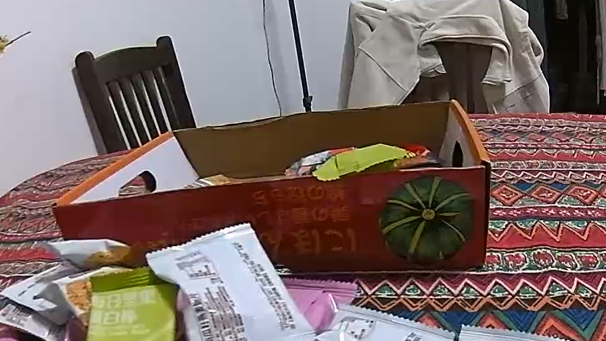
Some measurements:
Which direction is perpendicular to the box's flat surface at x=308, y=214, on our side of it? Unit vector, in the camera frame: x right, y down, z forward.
(-0.20, 0.37, -0.91)

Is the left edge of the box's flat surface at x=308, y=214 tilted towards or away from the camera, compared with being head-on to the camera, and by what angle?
Away by 12°.

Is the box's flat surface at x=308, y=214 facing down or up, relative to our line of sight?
Down.

